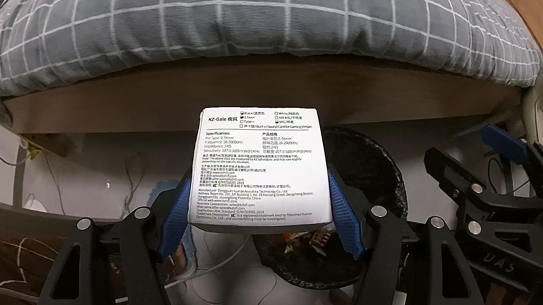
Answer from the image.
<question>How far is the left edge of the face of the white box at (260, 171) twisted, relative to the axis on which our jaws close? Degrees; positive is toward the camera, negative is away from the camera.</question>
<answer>1</answer>
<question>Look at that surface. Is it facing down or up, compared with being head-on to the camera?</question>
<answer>up</answer>
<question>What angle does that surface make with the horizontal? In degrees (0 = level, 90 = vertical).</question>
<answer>13 deg</answer>
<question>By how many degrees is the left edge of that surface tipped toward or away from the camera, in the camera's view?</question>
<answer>toward the camera by 2 deg</answer>
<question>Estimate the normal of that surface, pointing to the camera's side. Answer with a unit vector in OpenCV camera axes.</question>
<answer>[0.07, -0.46, -0.89]</answer>
